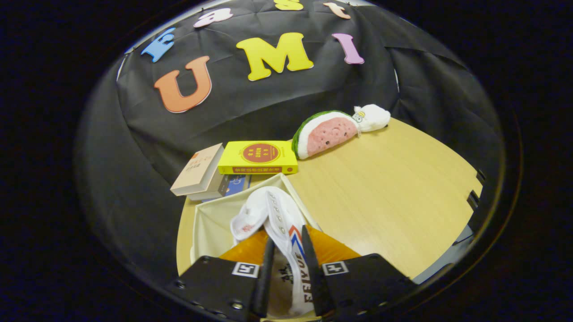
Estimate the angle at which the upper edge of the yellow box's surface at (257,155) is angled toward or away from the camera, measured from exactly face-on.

52 deg away

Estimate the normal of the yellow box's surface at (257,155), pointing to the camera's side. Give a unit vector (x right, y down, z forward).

[0.07, -0.76, -0.65]

